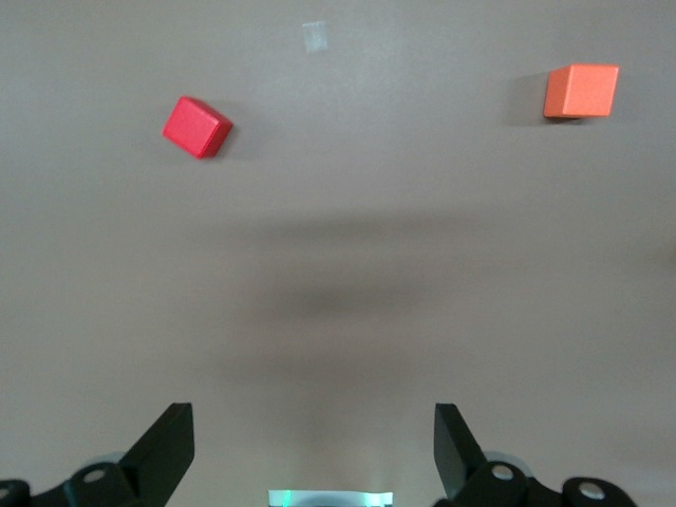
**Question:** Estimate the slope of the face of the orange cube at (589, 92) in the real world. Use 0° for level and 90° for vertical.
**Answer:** 2 degrees.

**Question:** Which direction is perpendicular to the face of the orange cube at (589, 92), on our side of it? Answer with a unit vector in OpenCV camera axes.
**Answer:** (-0.06, 0.28, -0.96)

